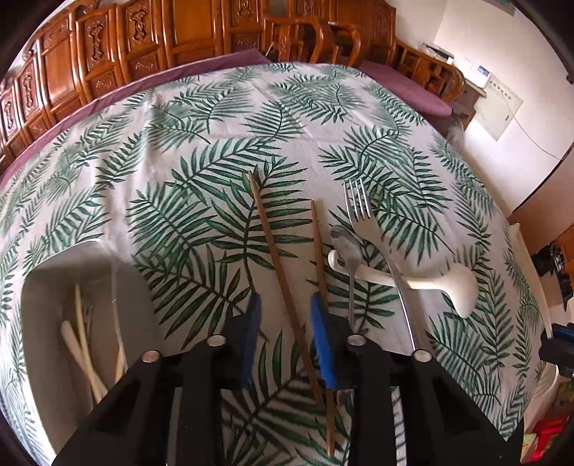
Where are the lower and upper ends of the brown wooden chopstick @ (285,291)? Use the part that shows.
(323,409) and (250,171)
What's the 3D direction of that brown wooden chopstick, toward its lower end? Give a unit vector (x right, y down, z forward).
[0.29, 0.85, -0.44]
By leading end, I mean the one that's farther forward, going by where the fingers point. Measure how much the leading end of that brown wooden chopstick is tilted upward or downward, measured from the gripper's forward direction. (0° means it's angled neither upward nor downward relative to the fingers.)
50 deg up
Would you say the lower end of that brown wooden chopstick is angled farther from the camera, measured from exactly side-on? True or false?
false
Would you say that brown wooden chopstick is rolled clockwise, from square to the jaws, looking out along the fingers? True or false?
false
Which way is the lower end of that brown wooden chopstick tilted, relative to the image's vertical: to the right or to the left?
right
